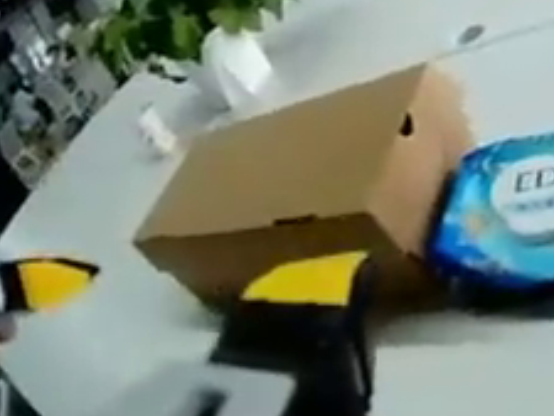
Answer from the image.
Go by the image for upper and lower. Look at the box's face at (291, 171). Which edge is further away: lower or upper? upper
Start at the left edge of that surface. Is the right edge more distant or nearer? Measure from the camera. nearer
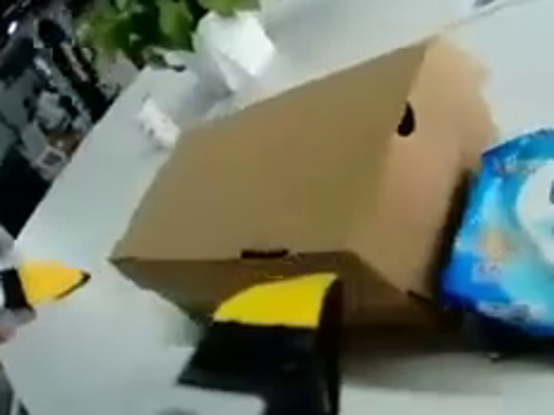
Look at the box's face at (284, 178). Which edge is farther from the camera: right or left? left
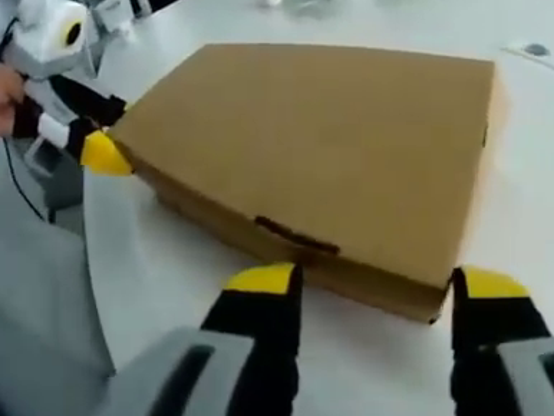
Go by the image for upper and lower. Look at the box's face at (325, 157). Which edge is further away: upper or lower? upper
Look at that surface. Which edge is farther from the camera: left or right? left
